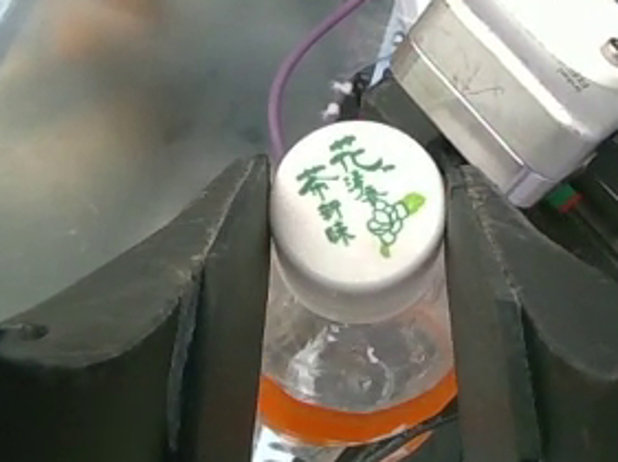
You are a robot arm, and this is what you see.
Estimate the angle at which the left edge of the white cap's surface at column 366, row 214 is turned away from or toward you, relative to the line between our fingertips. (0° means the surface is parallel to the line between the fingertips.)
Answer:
toward by 1 degree
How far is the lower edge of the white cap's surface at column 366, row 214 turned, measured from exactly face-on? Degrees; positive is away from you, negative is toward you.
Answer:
-22
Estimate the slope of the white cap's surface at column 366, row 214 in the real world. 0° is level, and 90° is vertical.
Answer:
8 degrees
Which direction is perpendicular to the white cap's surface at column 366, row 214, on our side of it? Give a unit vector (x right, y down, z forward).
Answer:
(-0.05, -0.35, -0.94)
